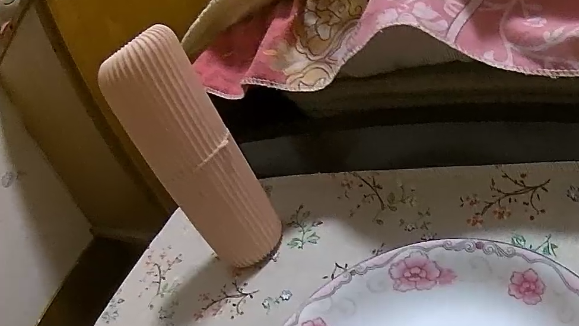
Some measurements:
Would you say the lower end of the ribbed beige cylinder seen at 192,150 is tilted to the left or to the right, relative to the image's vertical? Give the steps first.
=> Ends: lower 264,258; upper 130,40
Result: to the right
